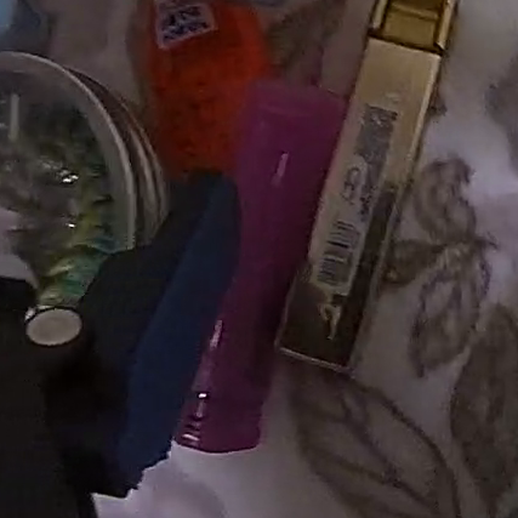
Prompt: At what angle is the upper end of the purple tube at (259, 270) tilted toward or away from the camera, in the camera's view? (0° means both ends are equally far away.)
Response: Toward by 12 degrees

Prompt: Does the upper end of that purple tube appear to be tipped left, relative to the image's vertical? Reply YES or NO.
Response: NO

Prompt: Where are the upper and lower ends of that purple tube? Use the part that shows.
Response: (304, 84) and (219, 454)

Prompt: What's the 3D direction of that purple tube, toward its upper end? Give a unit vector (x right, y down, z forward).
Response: [0.23, -0.96, -0.18]

